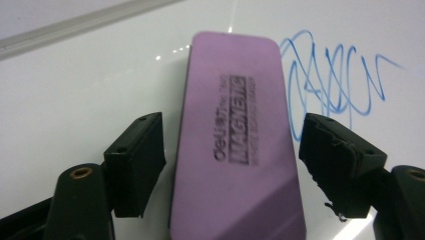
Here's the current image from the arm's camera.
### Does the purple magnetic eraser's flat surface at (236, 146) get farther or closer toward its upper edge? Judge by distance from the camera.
farther

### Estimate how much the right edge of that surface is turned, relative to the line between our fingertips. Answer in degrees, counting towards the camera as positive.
-5

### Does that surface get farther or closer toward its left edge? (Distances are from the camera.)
closer

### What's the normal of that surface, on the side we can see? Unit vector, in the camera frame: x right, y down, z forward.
x=0.09, y=-0.45, z=-0.89

